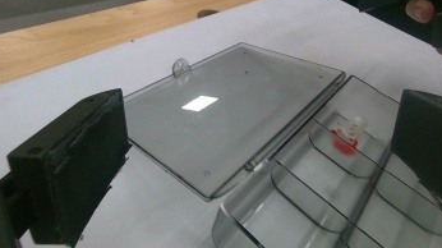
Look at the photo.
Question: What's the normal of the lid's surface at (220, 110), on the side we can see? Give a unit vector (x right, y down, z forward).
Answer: [0.19, -0.64, -0.75]

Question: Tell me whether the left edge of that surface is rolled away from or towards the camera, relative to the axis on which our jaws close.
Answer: towards

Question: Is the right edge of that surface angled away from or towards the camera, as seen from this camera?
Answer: away

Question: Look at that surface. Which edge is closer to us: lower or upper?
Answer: lower

